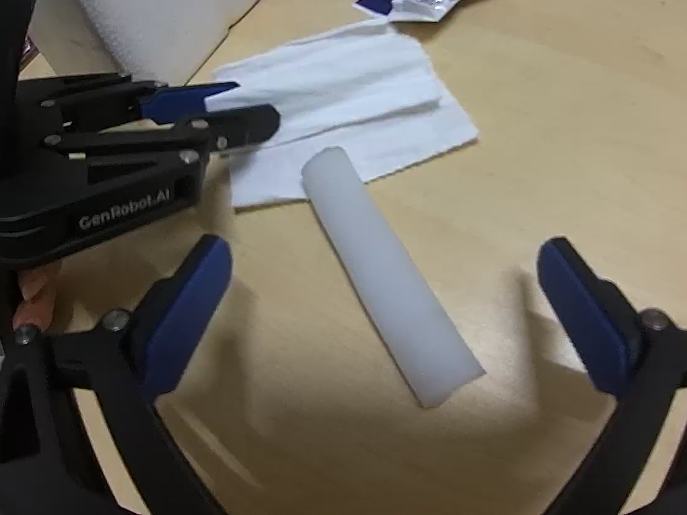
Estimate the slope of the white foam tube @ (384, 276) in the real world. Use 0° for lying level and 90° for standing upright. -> 0°
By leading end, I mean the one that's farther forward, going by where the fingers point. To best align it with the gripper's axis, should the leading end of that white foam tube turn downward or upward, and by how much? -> turn it downward by 32°
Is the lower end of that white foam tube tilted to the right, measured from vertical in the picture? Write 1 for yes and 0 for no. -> 1
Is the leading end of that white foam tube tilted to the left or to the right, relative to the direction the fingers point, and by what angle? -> to the left by 31°
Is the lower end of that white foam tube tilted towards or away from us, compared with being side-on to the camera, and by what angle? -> towards us by 22°
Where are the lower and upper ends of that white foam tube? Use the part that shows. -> (455, 395) and (319, 152)
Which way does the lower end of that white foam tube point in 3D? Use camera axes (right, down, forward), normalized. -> x=0.40, y=0.82, z=-0.41
